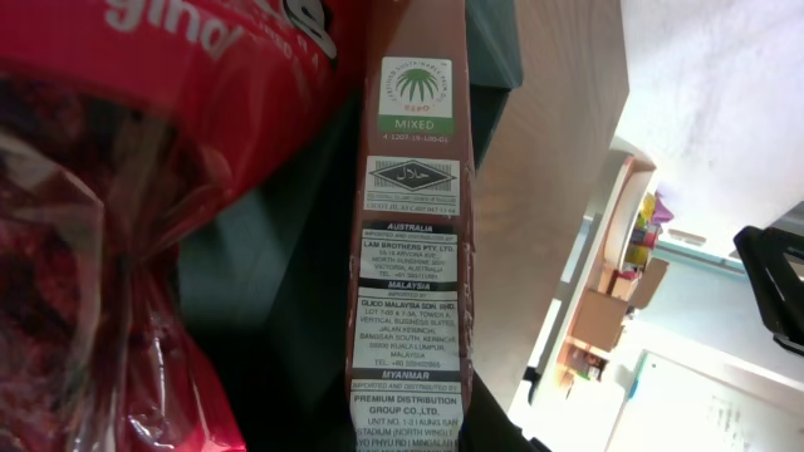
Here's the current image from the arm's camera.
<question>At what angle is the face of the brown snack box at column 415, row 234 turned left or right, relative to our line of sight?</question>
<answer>5° right.</answer>
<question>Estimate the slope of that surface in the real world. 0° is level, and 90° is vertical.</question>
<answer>62°.</answer>
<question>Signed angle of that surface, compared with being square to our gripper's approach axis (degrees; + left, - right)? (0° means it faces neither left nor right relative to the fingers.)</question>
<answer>-5</answer>
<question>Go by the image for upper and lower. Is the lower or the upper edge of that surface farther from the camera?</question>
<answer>Upper.</answer>
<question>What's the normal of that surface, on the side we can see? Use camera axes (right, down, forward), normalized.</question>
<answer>(0.06, -0.29, -0.96)</answer>
